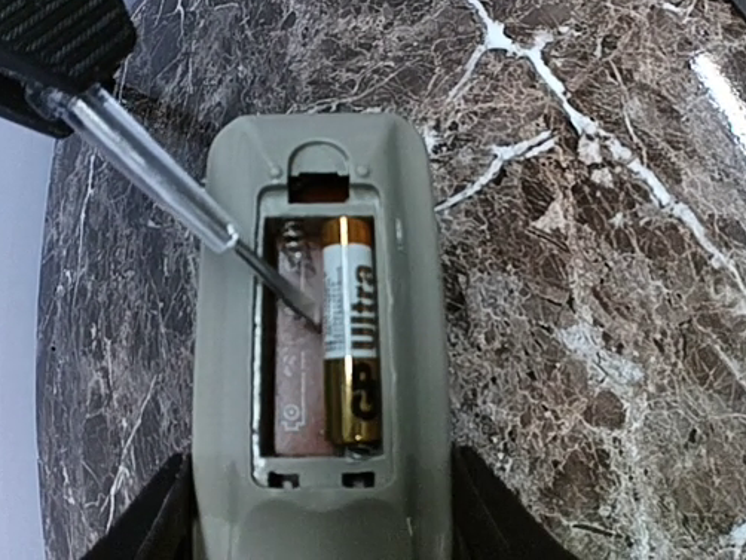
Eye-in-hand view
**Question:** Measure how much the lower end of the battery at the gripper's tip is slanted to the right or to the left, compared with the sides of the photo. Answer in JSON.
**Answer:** {"direction": "right", "degrees": 3}

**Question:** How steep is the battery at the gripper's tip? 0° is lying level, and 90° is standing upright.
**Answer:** 1 degree

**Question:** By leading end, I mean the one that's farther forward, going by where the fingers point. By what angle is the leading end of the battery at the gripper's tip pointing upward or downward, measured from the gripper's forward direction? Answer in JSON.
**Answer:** {"direction": "up", "degrees": 44}

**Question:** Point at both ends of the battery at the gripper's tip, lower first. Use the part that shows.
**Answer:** (x=356, y=454) and (x=344, y=217)

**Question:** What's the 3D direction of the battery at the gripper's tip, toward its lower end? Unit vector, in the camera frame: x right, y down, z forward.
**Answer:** [0.07, 0.97, -0.23]

